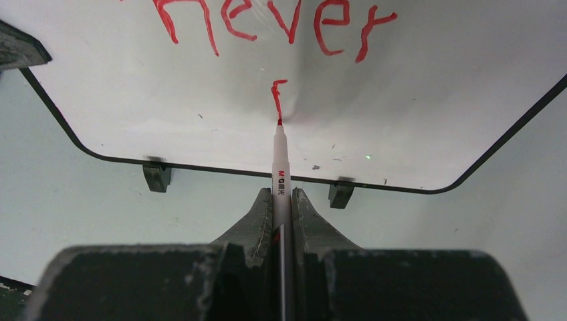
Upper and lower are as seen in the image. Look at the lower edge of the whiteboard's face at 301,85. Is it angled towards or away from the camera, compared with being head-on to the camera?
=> away from the camera
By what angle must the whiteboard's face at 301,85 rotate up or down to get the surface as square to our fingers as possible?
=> turn it 2° up
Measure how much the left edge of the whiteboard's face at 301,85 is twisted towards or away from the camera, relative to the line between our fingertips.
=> 2° away from the camera
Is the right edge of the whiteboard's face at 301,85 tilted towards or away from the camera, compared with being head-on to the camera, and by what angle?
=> 1° towards the camera
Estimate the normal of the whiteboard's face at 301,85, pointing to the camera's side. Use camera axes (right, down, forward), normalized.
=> x=-0.05, y=0.79, z=-0.61
